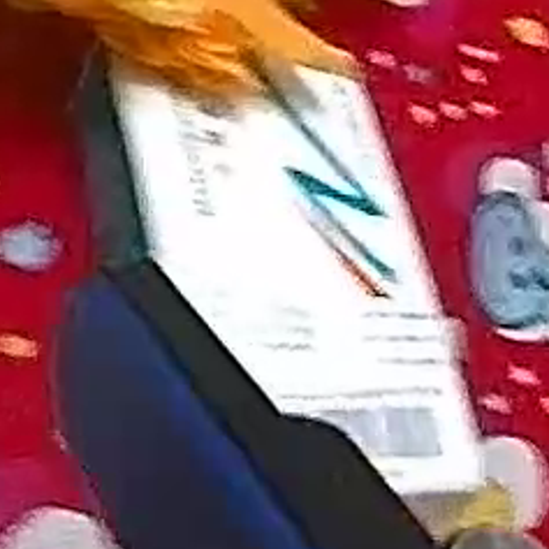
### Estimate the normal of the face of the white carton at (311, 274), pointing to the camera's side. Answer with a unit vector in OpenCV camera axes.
(0.42, -0.58, -0.70)

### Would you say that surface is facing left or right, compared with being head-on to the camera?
right

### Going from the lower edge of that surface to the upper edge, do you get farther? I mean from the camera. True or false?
true

